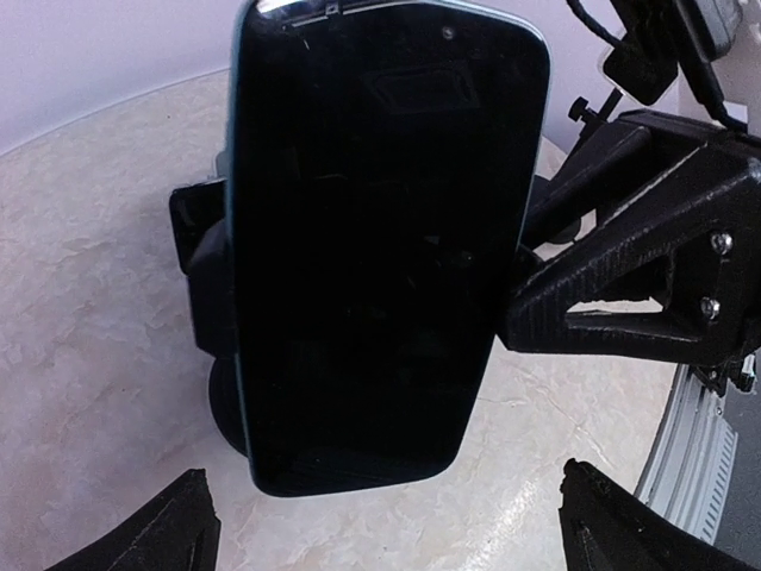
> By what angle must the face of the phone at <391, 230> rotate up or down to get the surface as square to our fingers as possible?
0 degrees
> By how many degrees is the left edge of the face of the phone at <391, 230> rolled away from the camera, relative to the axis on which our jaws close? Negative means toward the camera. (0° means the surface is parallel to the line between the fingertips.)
-15
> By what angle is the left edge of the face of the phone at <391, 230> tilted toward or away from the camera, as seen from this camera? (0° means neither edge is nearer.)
17 degrees toward the camera
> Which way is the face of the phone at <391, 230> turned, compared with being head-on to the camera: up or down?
down
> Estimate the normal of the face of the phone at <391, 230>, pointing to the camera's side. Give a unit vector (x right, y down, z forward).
(0.26, 0.42, -0.87)
